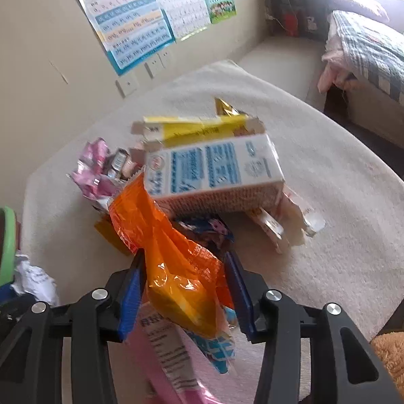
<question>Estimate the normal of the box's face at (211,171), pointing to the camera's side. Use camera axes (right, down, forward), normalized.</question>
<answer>x=-0.17, y=-0.46, z=-0.87</answer>
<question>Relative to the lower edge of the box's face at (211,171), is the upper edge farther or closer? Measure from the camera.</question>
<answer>Farther.</answer>
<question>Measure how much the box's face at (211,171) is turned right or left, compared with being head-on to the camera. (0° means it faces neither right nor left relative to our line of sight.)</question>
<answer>Left by 10 degrees.</answer>
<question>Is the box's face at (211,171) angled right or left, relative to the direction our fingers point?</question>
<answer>Left.</answer>
